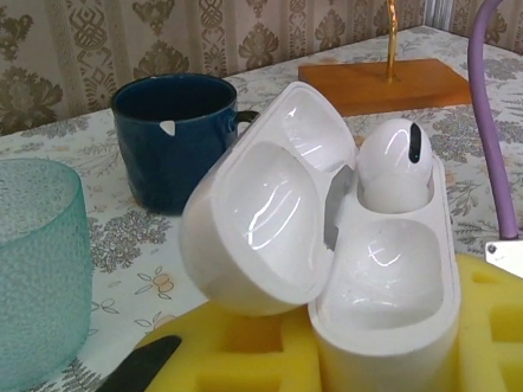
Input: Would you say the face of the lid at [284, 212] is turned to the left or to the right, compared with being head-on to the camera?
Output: to the right
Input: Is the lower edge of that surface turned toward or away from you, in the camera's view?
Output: toward me
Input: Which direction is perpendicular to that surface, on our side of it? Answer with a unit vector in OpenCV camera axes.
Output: [0.65, -0.50, -0.57]
